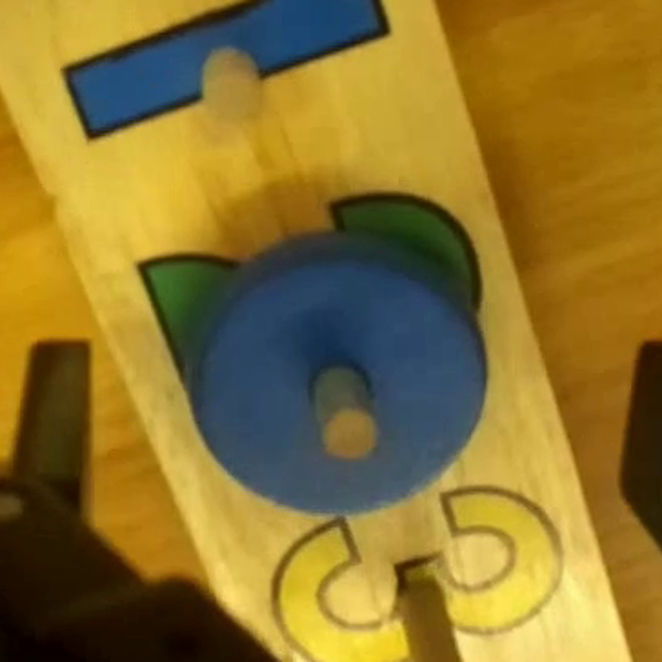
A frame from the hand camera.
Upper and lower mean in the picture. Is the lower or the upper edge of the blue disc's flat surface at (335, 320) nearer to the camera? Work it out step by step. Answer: Normal (right, down, forward): (0.08, 0.41, -0.91)
Result: The upper edge
